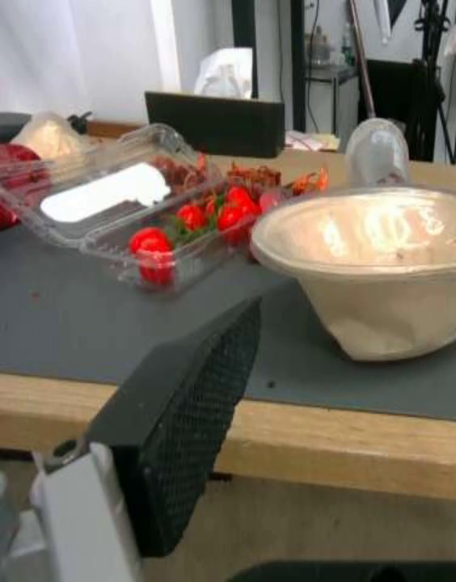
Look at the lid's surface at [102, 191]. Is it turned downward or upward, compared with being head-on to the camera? upward
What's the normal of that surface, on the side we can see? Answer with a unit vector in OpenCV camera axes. [0.19, -0.76, -0.62]
